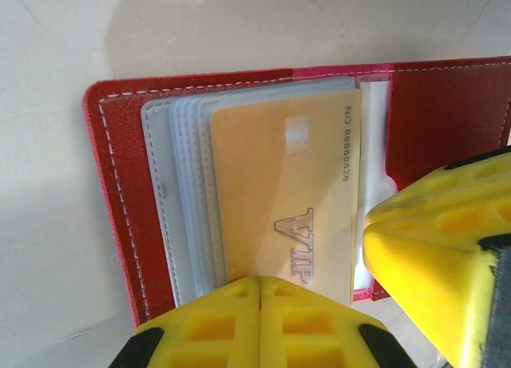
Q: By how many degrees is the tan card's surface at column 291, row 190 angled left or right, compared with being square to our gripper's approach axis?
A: 32° right
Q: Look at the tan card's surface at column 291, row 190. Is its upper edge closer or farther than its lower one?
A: closer
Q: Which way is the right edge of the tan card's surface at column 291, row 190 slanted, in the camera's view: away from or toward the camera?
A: away
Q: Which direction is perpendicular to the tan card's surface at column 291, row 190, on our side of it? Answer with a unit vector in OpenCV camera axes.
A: x=0.51, y=0.26, z=-0.82
